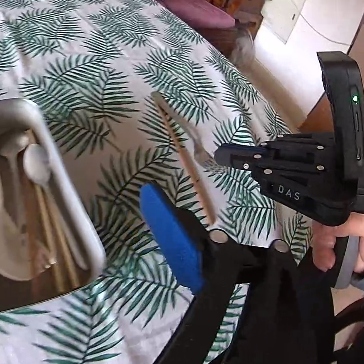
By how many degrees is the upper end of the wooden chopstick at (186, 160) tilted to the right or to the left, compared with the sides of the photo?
27 deg left

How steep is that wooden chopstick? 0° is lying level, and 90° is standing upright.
0 deg

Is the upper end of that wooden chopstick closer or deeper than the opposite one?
deeper

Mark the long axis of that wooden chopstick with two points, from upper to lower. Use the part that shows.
(152, 98) and (214, 223)

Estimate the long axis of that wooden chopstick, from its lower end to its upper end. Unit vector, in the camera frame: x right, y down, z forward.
x=-0.42, y=-0.86, z=0.28

